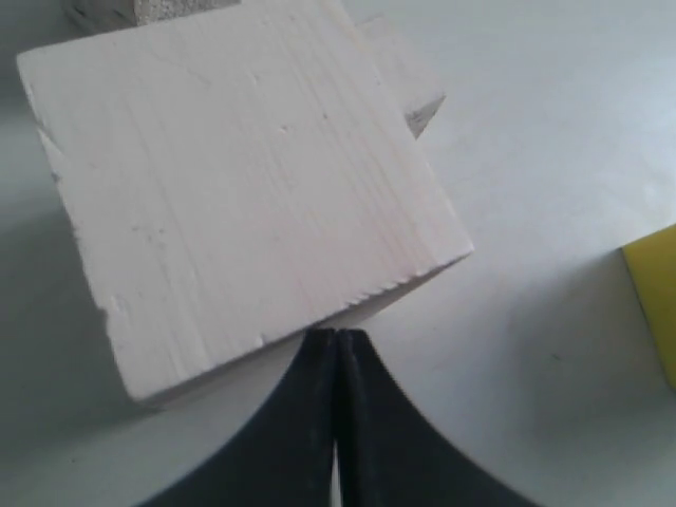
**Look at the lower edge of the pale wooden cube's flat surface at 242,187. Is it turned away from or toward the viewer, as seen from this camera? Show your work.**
Normal (right, down, forward): [0.21, -0.29, -0.93]
Result: Toward the viewer.

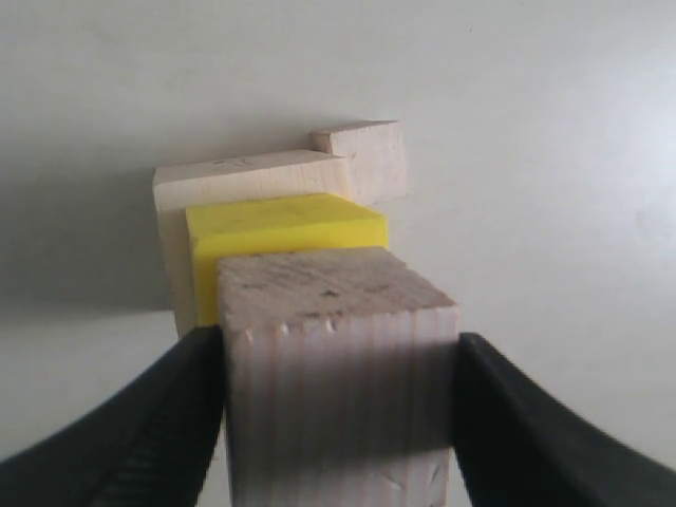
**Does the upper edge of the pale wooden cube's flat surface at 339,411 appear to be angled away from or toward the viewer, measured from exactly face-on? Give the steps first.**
Normal (right, down, forward): [0.25, 0.25, -0.93]
Result: Toward the viewer.

